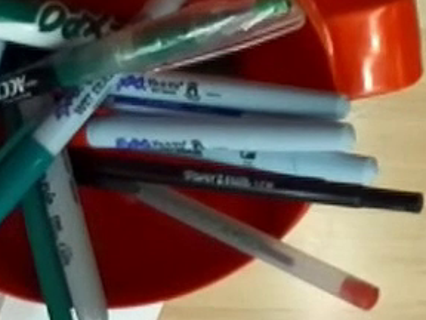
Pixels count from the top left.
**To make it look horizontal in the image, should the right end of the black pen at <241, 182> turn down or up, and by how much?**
turn it 6° up

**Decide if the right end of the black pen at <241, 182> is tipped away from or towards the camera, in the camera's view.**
towards the camera

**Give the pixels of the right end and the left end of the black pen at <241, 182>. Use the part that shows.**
<424, 203> and <67, 163>

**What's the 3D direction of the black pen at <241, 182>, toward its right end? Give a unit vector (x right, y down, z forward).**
[0.92, 0.09, -0.39]

